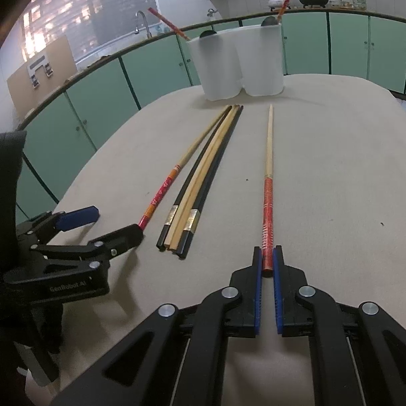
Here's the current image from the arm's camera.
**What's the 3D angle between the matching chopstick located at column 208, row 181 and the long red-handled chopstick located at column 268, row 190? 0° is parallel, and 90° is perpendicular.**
4°.

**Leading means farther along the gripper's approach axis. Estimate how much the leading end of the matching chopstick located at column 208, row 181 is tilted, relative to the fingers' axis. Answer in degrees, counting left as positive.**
-7

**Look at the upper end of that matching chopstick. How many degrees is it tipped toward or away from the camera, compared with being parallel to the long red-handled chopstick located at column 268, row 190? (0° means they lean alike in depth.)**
Toward by 2°.

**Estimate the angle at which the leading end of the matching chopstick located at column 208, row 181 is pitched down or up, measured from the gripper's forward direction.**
Up by 35°.

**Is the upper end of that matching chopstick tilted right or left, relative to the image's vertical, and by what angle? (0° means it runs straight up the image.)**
Right by 22°.

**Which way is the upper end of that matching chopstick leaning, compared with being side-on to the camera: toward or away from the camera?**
Away.

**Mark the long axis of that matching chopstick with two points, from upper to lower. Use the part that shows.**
column 242, row 106 and column 180, row 258

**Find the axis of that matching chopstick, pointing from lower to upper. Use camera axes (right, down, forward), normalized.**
[0.29, -0.77, 0.57]

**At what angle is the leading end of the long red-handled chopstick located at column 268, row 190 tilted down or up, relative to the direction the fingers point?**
Up by 34°.

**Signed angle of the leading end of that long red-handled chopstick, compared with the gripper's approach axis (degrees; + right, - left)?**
2

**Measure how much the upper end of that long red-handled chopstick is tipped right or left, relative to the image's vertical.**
Right by 1°.

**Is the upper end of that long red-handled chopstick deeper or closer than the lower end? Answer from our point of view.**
Deeper.

